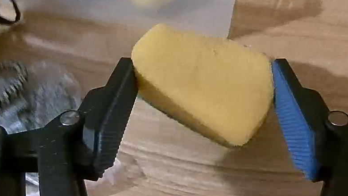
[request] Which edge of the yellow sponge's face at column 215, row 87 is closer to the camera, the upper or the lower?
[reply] lower
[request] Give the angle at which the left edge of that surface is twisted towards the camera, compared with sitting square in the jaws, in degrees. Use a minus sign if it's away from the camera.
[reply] 5
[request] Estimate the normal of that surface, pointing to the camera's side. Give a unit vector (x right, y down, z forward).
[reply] (0.00, -0.12, -0.99)
